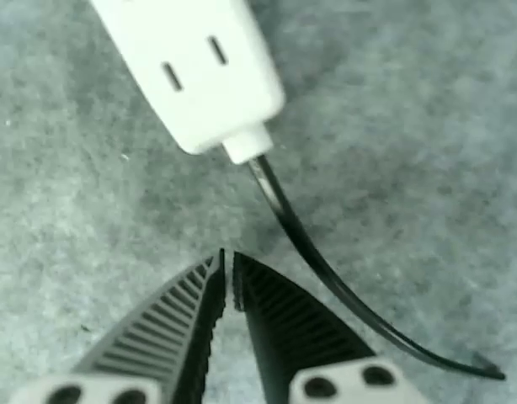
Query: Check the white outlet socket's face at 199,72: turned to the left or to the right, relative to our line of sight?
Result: Left.
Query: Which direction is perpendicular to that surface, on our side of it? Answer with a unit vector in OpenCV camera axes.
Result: [-0.12, 0.35, -0.93]
